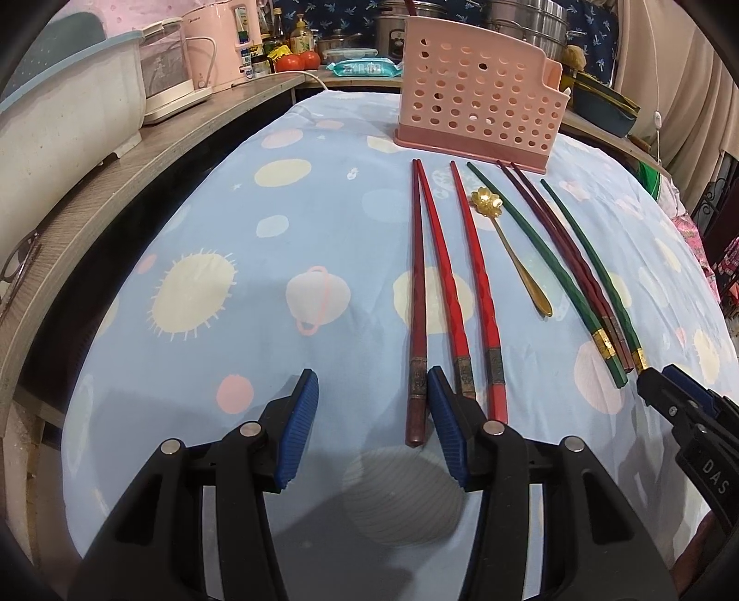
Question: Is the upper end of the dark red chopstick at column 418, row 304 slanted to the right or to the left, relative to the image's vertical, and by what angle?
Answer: 0 deg

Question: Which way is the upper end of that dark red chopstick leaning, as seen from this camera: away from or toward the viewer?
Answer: Away from the viewer

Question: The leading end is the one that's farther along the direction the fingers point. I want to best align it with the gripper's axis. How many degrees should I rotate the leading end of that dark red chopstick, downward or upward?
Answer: Turn it 39 deg downward

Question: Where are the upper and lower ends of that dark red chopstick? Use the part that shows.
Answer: column 414, row 161 and column 414, row 446

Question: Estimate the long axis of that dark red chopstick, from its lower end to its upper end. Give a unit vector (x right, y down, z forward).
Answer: (0.10, -0.81, 0.58)

